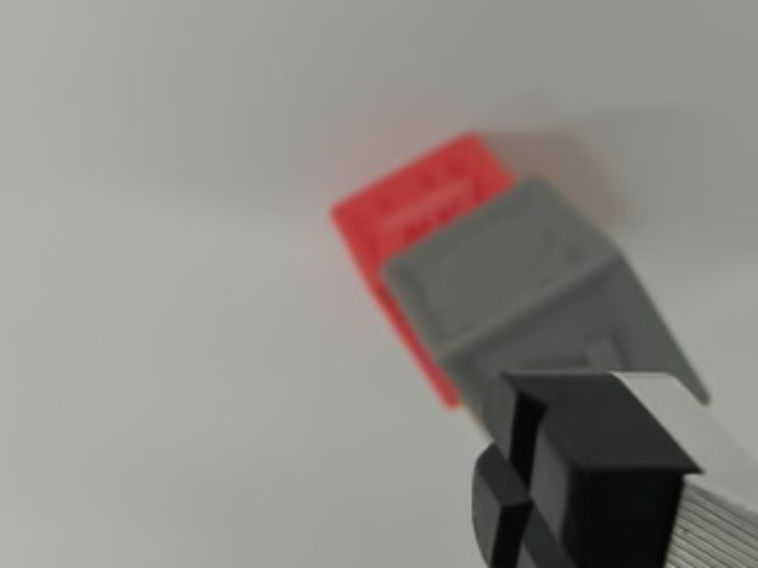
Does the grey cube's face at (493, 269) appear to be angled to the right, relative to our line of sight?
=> no
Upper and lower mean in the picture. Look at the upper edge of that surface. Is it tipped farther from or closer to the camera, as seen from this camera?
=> farther from the camera
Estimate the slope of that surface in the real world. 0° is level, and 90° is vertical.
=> 89°
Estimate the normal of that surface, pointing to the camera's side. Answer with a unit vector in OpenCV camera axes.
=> [-0.48, -0.71, -0.51]
